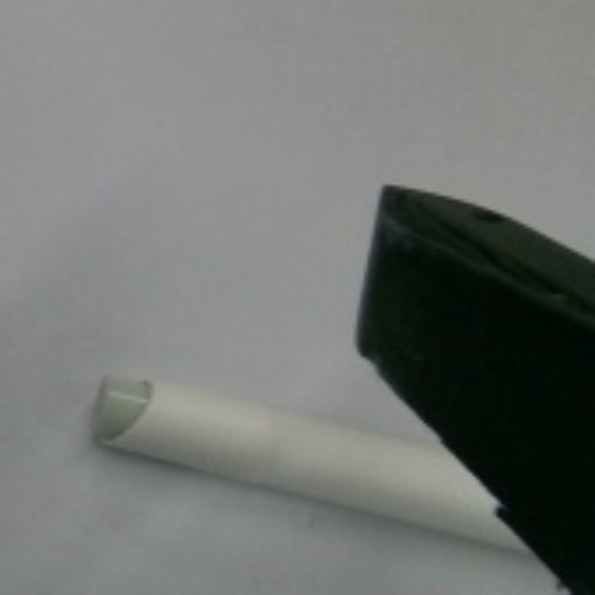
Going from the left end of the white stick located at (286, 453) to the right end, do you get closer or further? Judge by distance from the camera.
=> further
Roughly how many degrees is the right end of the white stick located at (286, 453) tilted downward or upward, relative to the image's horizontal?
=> 14 deg downward
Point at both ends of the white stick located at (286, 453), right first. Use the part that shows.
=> (529, 515) and (94, 404)
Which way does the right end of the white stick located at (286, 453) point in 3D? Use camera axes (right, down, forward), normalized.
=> [0.90, 0.21, 0.37]
